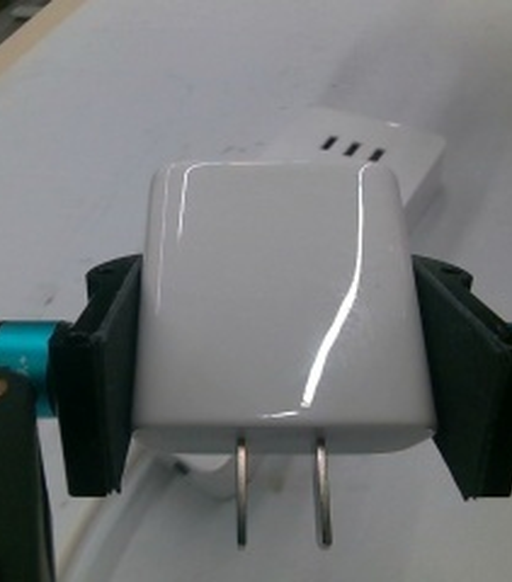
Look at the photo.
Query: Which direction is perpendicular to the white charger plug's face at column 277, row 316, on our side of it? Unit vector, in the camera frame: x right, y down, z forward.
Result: [-0.02, -0.39, -0.92]
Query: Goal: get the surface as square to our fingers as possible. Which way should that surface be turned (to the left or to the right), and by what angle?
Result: turn it right by 5 degrees
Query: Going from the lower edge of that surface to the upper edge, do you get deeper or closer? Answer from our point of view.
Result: deeper
